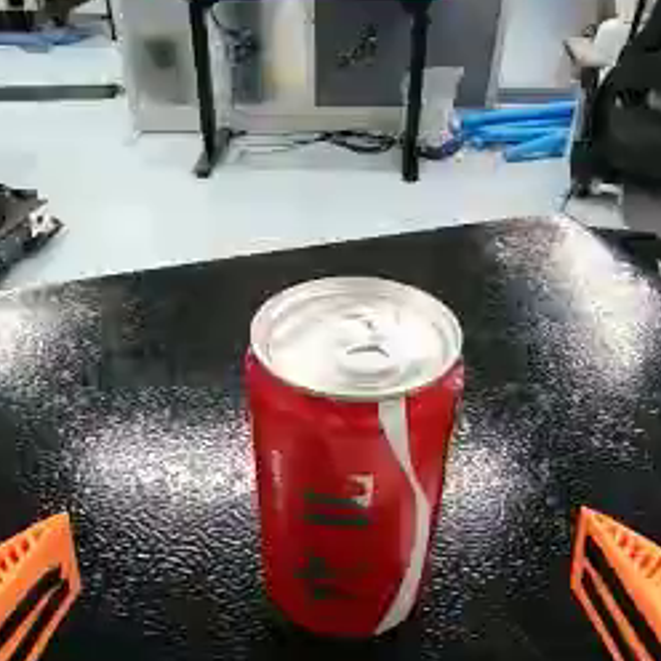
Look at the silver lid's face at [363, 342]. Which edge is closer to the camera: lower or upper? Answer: the lower edge
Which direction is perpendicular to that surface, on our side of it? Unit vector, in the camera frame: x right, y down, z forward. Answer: x=0.03, y=-0.81, z=-0.58
